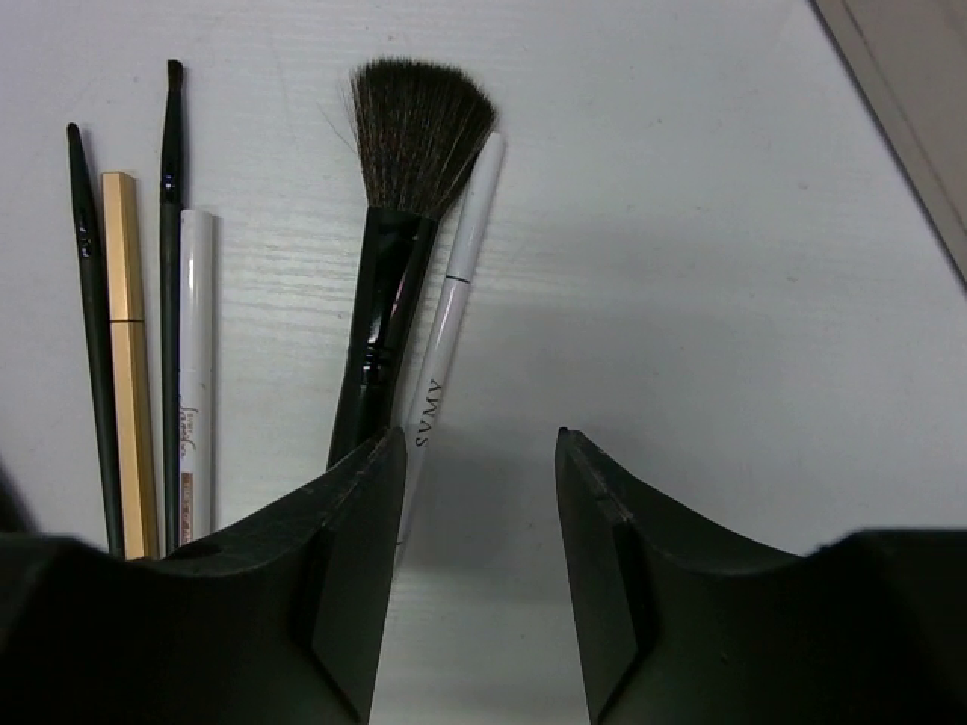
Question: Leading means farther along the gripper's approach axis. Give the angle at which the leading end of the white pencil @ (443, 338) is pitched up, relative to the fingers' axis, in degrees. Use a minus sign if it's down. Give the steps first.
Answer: Ends: upper (493, 132); lower (394, 542)
Axis, lower to upper (right, down, forward): x=0.24, y=-0.97, z=-0.05
Fingers: x=0.00, y=-0.76, z=0.65
Result: 44

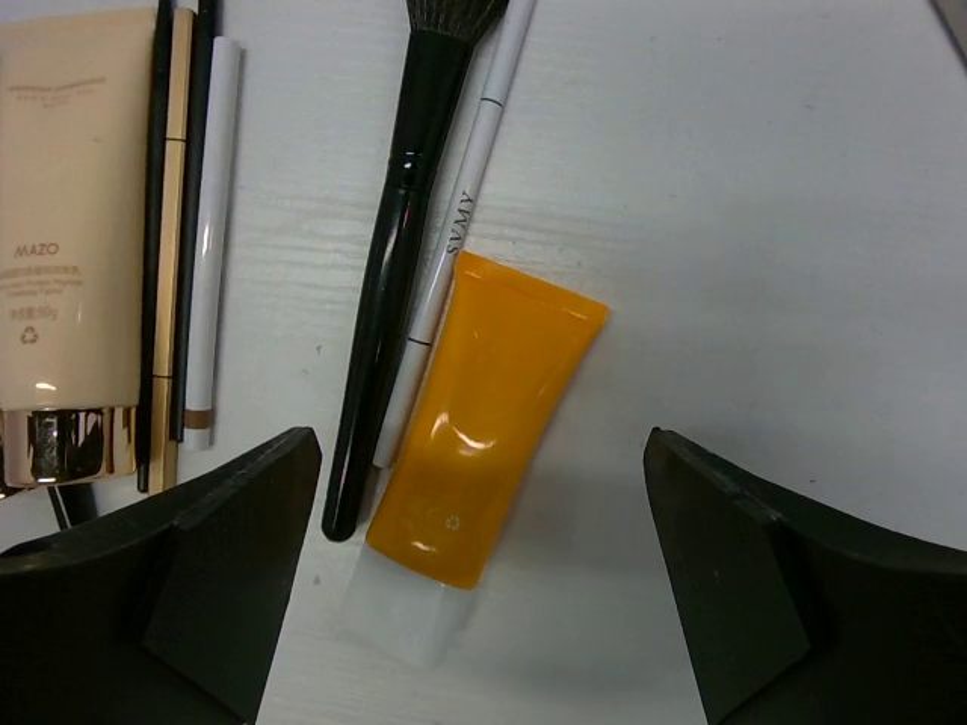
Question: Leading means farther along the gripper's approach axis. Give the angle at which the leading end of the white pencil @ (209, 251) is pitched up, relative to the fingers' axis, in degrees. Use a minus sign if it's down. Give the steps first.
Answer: Ends: upper (227, 38); lower (195, 449)
Axis, lower to upper (right, down, forward): x=0.10, y=-0.99, z=-0.06
Fingers: x=0.00, y=-0.76, z=0.65
Result: 44

